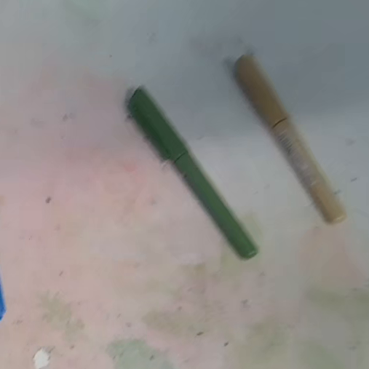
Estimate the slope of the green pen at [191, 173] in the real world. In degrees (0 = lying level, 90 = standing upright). 1 degree
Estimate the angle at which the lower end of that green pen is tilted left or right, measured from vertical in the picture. right by 37 degrees
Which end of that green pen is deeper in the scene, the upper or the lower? upper
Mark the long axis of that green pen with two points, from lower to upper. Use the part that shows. [253, 256] and [130, 92]
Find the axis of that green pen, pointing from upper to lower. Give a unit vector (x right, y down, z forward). (0.59, 0.79, -0.16)
